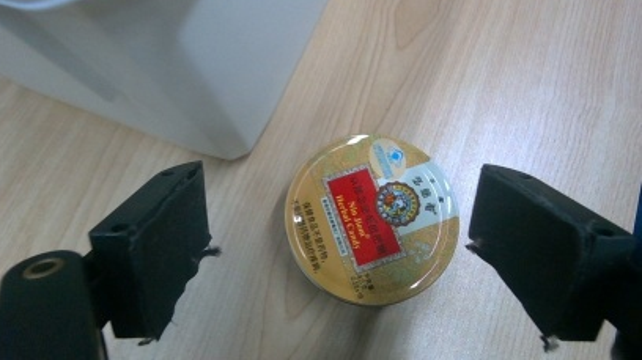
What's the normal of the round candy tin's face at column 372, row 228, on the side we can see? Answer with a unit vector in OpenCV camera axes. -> (-0.02, -0.26, -0.97)
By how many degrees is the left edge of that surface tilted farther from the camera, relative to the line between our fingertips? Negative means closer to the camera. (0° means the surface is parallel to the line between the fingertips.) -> 3
